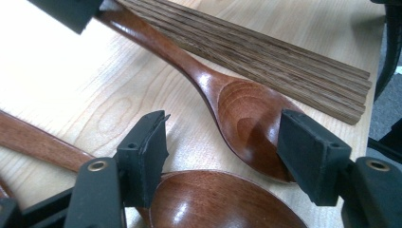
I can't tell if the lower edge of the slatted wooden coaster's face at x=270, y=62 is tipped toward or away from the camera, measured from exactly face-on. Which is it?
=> toward the camera
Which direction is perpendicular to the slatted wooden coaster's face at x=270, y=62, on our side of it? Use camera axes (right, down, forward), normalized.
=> (0.01, -0.49, -0.87)
